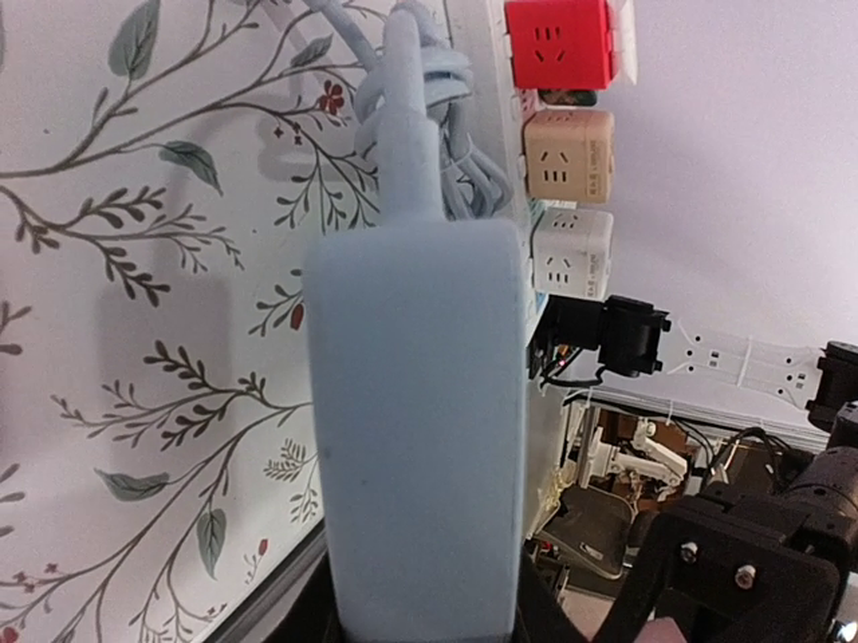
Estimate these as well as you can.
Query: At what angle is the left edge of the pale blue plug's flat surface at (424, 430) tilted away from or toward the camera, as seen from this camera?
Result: 5 degrees away from the camera
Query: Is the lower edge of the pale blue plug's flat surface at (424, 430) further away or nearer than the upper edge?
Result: Further away
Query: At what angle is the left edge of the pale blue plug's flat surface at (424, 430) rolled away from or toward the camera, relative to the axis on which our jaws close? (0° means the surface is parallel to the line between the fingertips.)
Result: 4 degrees away from the camera
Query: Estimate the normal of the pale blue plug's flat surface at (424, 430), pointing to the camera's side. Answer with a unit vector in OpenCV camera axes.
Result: x=-0.07, y=0.10, z=-0.99
